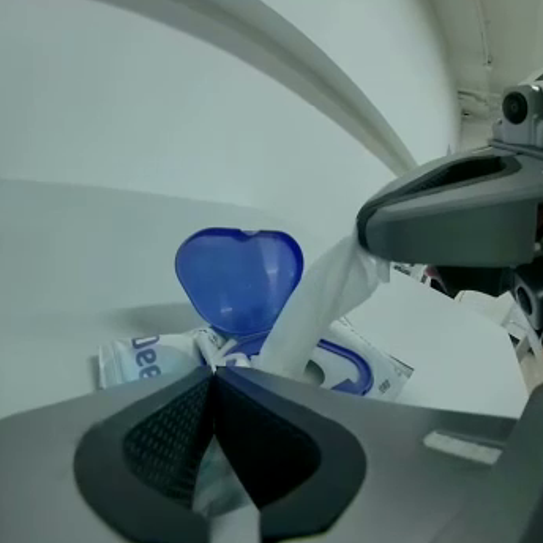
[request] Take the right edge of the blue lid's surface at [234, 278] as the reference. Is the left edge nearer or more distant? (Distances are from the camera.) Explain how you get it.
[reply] Normal (right, down, forward): (0.55, 0.07, -0.83)
Result: Nearer
